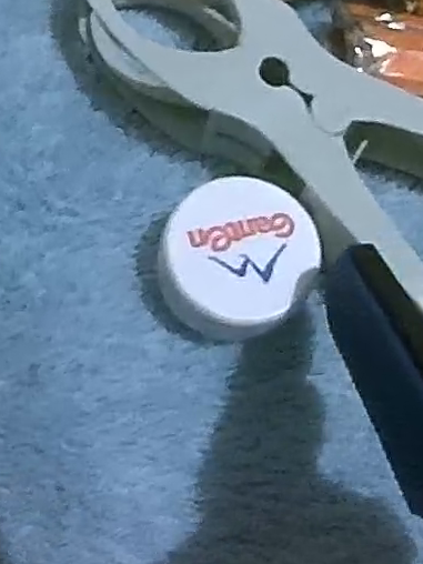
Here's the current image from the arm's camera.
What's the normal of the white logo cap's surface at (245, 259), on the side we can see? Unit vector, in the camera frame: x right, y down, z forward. (0.14, -0.28, -0.95)
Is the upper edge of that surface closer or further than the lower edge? Further
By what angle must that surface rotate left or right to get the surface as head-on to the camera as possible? Turn it left by 11°
